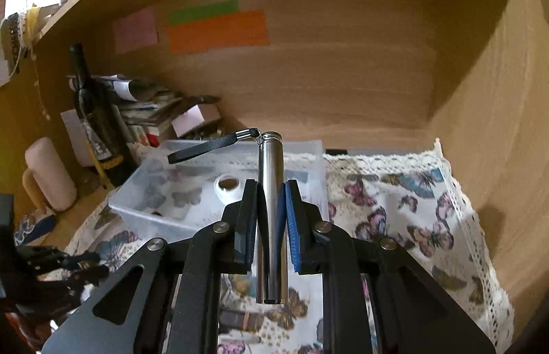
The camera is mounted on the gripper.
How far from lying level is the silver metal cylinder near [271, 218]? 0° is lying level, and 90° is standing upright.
25 deg
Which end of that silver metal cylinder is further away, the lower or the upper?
upper
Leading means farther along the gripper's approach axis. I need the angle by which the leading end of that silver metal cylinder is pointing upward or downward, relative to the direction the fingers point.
up by 41 deg
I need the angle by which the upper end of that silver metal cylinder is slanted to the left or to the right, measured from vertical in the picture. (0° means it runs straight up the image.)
0 deg
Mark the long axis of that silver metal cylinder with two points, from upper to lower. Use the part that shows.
[271, 131] and [270, 304]
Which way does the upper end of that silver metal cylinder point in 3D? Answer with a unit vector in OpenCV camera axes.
(0.00, -0.92, 0.39)
